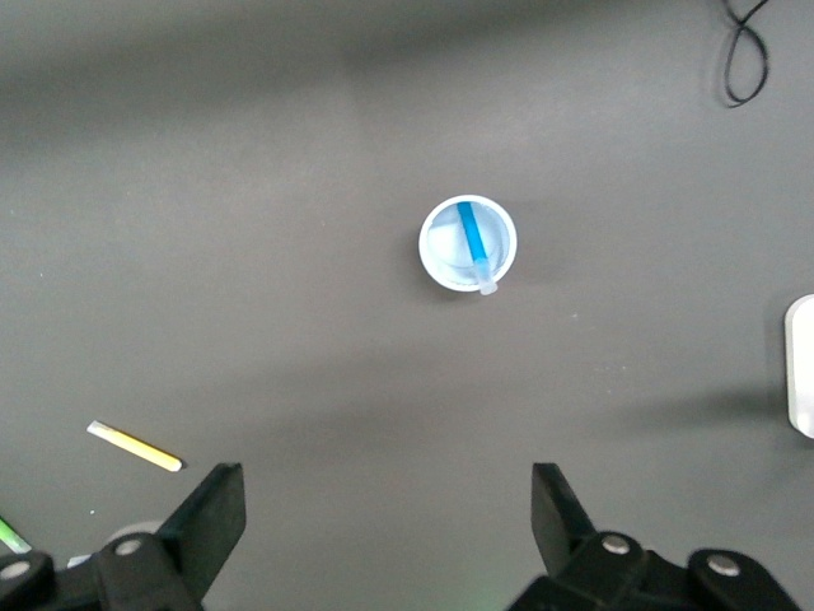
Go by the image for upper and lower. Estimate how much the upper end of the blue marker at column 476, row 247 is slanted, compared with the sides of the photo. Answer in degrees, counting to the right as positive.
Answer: -16
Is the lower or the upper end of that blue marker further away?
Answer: The upper end.
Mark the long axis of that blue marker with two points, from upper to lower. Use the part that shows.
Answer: column 463, row 201 and column 490, row 293
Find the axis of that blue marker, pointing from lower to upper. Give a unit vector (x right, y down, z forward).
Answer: (-0.10, -0.75, 0.65)
